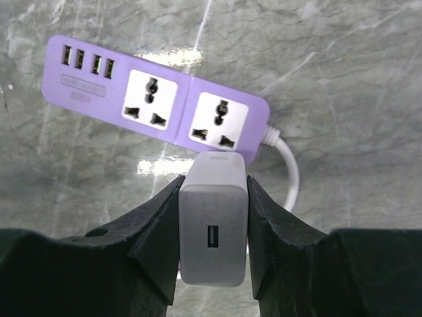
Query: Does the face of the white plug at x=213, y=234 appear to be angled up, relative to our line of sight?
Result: No.
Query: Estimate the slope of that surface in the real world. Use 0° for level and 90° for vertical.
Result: 4 deg.
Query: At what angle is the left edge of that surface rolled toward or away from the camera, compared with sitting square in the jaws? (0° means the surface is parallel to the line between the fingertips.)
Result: Away by 1 deg.
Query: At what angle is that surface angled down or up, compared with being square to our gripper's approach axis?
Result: Up by 39 deg.
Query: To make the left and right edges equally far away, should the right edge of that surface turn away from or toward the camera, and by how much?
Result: Turn it away from the camera by 4 deg.
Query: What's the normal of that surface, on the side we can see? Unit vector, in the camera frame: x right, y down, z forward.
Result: [-0.08, 0.23, -0.97]
